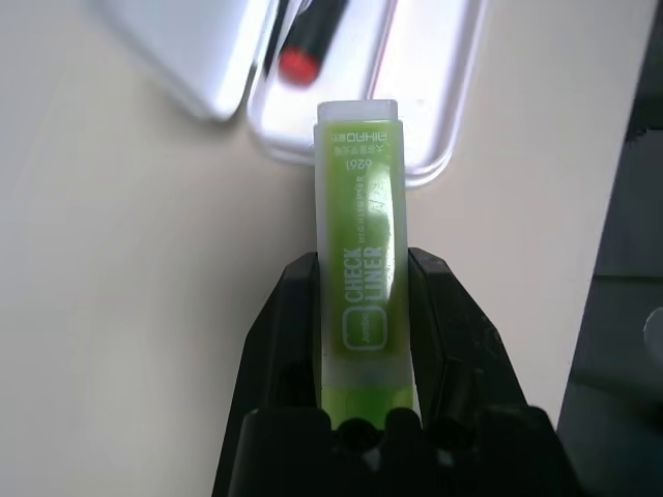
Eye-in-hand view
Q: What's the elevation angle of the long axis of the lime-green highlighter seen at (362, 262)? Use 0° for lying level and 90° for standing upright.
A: 5 degrees
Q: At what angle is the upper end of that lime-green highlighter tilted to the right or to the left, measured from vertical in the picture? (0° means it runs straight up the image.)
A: to the left by 3 degrees
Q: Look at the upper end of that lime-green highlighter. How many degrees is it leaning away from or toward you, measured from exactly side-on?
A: 0 degrees
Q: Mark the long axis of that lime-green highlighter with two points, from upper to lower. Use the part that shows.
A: (354, 100) and (369, 428)
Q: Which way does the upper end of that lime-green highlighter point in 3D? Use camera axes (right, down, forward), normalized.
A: x=-0.04, y=-1.00, z=0.04
